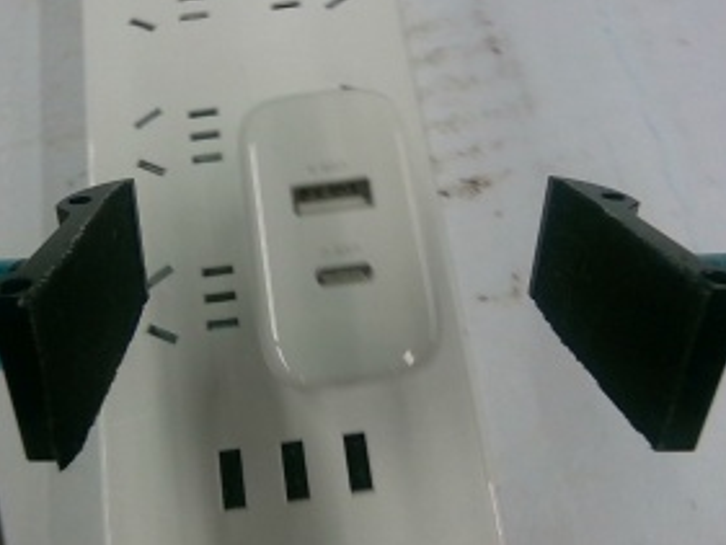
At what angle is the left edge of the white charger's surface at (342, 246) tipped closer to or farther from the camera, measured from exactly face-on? closer to the camera by 4 degrees
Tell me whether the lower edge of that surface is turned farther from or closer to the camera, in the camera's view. closer to the camera
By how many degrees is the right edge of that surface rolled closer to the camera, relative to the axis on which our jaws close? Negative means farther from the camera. 2
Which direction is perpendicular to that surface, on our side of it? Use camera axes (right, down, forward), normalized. x=0.10, y=-0.20, z=-0.98
